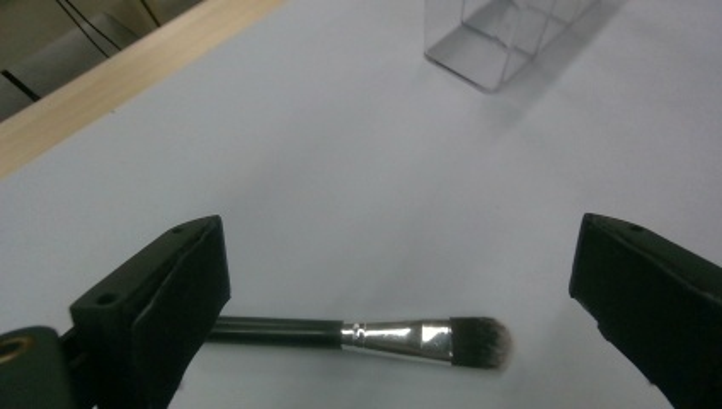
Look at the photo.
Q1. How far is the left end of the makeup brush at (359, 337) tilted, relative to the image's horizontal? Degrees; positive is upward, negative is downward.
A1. 3

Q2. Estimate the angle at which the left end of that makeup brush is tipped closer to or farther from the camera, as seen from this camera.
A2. farther from the camera by 6°

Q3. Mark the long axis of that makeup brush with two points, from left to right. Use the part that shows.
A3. (210, 329) and (510, 344)

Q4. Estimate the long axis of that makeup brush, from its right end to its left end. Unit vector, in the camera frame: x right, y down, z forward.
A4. x=-1.00, y=-0.02, z=0.10

